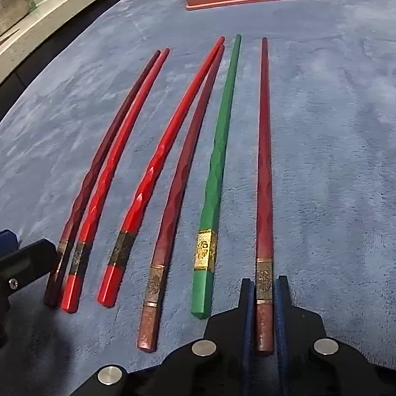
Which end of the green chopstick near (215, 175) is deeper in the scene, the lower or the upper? Upper.
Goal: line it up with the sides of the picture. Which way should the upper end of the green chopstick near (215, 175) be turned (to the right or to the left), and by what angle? Turn it 8 degrees left.
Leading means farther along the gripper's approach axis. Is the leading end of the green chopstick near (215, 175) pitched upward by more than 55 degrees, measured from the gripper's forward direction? No.
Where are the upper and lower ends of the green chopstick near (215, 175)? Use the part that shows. (239, 34) and (200, 318)
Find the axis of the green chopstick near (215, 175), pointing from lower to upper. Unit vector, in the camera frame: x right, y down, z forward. (0.13, -0.82, 0.56)
